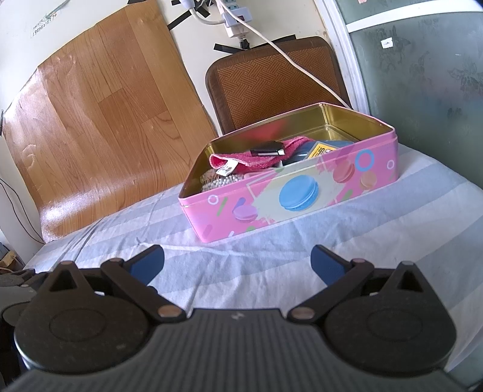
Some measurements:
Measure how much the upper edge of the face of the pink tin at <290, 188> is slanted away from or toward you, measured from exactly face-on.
26 degrees toward
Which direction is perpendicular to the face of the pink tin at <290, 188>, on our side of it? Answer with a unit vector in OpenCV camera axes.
[-0.01, 0.46, -0.89]
